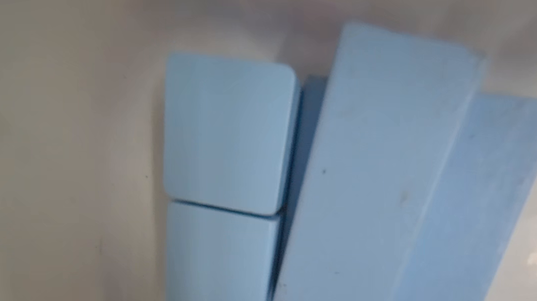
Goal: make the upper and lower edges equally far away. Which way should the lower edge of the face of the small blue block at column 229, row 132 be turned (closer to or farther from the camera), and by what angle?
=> Turn it farther from the camera by 3°.
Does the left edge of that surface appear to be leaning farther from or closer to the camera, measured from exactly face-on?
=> Farther.
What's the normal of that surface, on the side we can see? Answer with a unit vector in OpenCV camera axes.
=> [-0.14, -0.02, -0.99]
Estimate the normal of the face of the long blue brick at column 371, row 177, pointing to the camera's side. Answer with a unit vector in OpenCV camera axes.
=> [-0.16, 0.01, -0.99]
